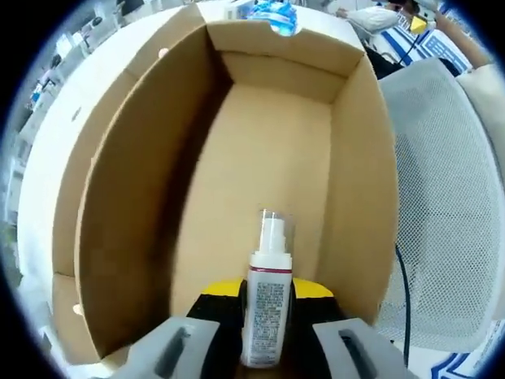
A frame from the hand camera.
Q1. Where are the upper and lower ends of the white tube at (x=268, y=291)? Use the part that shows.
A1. (x=274, y=210) and (x=261, y=368)

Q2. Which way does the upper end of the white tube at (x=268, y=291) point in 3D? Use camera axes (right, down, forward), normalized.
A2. [0.12, -0.88, 0.46]

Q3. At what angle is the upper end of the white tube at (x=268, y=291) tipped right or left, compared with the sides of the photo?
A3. 5° right

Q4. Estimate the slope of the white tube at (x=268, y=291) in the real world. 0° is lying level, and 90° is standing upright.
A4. 13°

